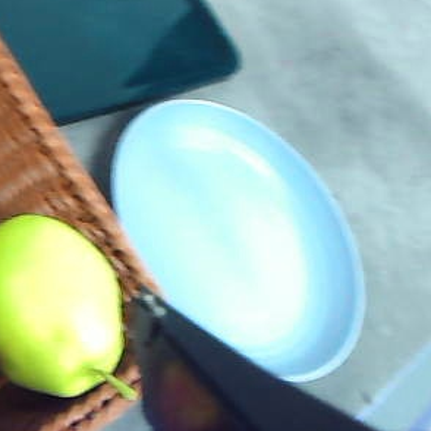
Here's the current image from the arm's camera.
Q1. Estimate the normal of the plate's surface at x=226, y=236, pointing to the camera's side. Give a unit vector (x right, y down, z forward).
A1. [0.63, -0.41, -0.66]

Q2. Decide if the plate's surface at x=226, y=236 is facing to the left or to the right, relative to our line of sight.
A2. To the right.

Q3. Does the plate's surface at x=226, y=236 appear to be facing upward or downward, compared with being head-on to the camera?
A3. Upward.

